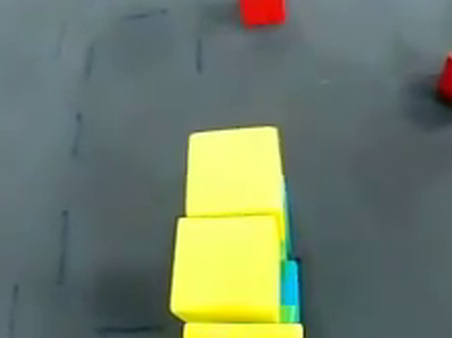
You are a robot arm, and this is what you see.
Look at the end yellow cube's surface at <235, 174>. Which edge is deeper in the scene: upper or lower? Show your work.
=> Normal (right, down, forward): [-0.14, -0.47, -0.87]
Result: The upper edge.
